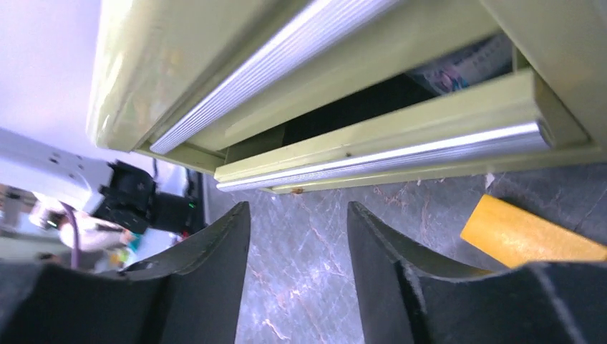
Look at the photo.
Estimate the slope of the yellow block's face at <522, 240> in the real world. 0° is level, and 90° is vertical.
1°

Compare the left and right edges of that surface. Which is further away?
The left edge

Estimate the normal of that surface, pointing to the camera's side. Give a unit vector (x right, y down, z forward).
[-0.79, -0.28, -0.54]

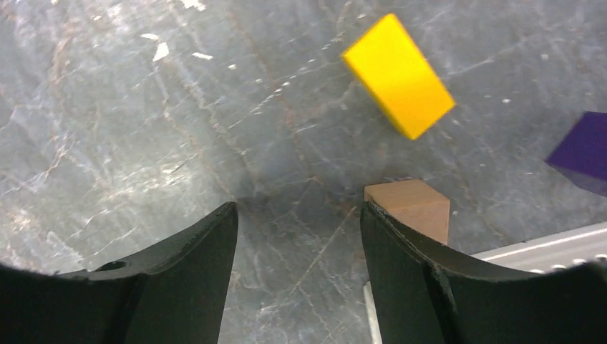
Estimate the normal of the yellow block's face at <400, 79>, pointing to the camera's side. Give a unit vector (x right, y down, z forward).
[0.06, 0.32, -0.94]

